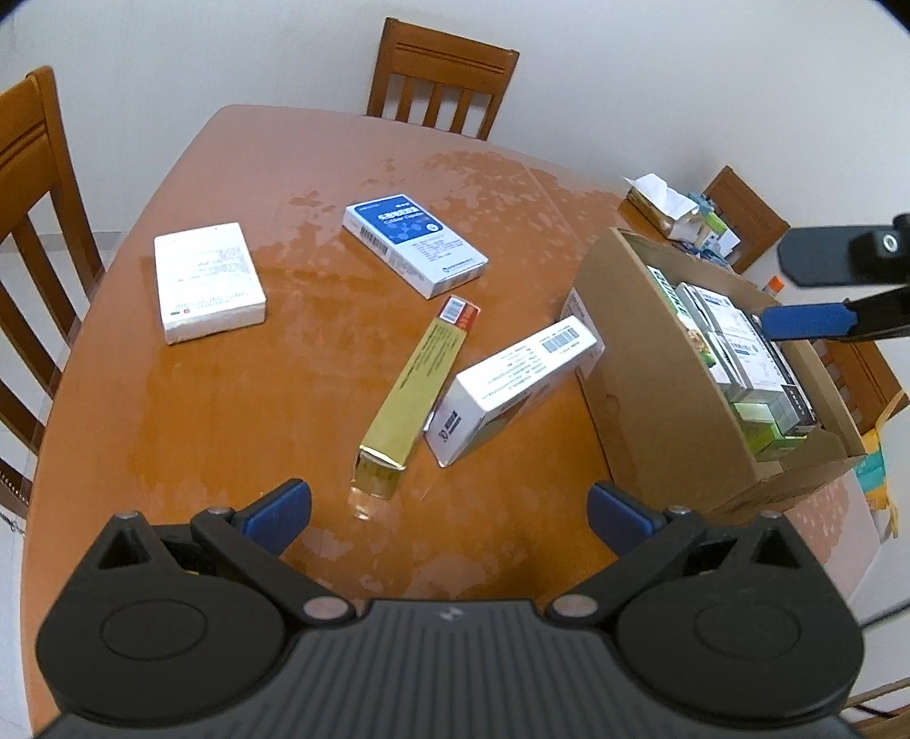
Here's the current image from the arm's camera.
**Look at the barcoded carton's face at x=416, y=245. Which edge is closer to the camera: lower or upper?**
lower

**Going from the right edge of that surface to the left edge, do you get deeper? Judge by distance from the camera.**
no

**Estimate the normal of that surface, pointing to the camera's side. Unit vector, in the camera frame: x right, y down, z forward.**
(0.33, -0.60, -0.73)

